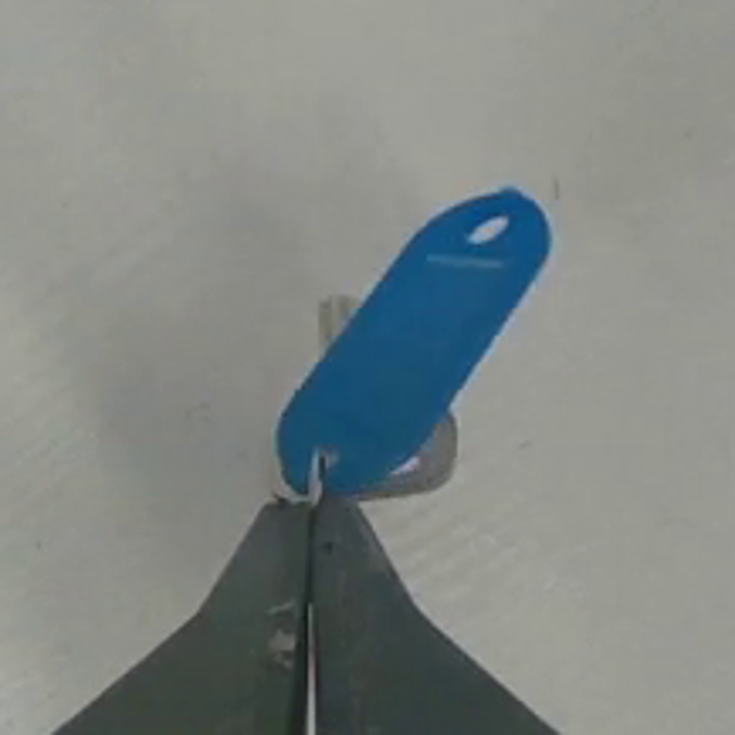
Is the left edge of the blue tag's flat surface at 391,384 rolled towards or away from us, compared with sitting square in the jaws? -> away
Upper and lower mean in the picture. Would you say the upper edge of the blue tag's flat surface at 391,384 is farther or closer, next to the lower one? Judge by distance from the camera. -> farther
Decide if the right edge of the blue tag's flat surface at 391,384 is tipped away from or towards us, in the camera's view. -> towards
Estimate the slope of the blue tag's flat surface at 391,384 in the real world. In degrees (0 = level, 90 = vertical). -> 43°
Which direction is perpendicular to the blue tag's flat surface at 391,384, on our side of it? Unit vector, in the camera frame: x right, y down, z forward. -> (-0.30, -0.52, -0.80)
